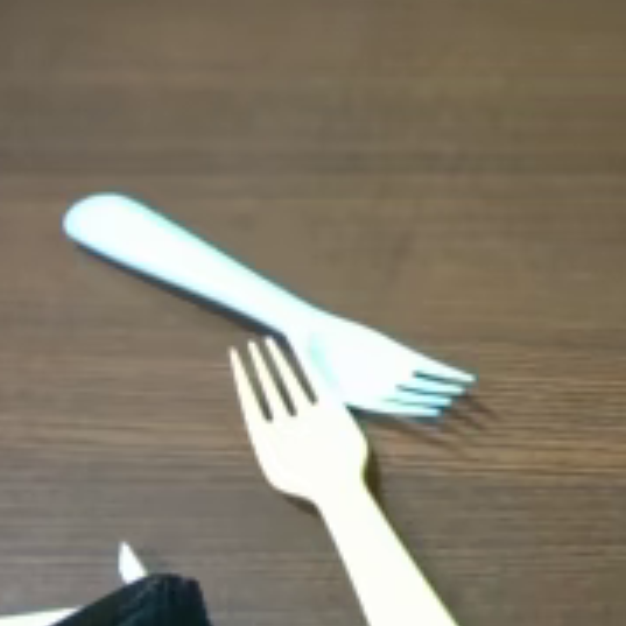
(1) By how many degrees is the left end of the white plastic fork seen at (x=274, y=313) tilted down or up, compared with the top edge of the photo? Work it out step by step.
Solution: Ends: left (x=76, y=202); right (x=454, y=413)
Result: 29° up
